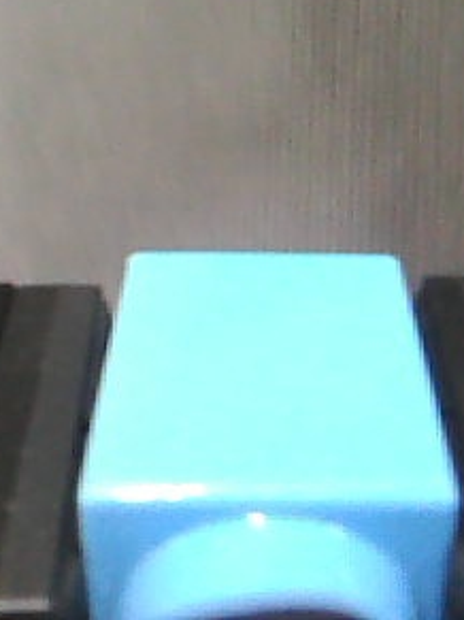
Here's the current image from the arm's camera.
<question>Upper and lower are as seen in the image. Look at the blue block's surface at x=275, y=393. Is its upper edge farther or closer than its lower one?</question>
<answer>farther</answer>
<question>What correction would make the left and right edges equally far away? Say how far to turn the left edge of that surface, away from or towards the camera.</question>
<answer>turn it away from the camera by 5°</answer>
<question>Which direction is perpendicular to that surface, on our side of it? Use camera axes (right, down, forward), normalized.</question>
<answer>x=0.04, y=-0.79, z=-0.62</answer>
